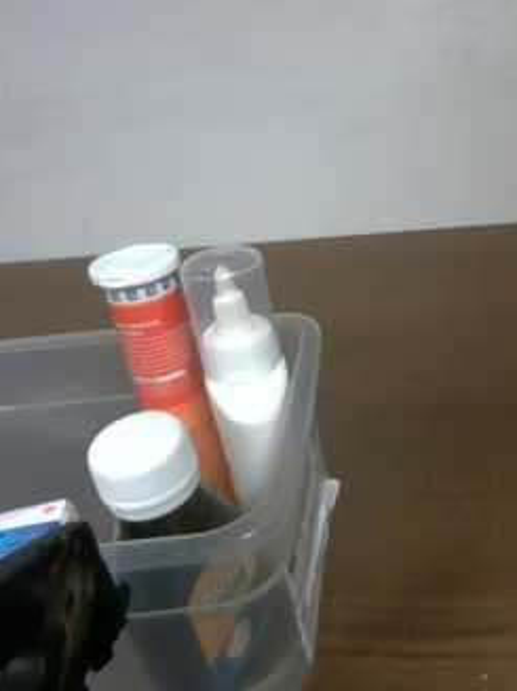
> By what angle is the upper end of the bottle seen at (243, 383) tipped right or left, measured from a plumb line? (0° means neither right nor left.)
Right by 8 degrees.
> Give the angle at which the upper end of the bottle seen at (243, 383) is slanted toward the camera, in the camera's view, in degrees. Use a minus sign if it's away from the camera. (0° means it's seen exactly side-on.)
11
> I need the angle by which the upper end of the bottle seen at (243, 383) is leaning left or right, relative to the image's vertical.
Left by 8 degrees.
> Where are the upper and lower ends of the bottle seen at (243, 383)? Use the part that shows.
(227, 266) and (260, 503)
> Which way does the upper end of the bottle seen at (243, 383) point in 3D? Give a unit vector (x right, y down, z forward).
(-0.13, -0.98, -0.14)
